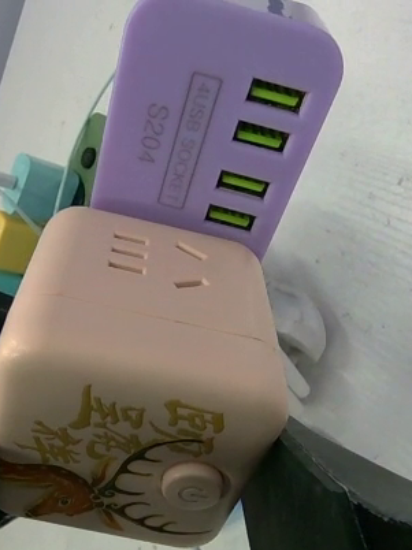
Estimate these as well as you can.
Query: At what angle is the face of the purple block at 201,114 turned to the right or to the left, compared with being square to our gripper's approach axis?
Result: 6 degrees left
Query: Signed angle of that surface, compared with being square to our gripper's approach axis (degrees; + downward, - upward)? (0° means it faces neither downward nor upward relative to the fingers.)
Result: -14
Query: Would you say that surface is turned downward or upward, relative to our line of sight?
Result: Down
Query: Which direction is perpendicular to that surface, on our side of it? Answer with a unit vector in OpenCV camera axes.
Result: x=0.03, y=0.50, z=-0.87
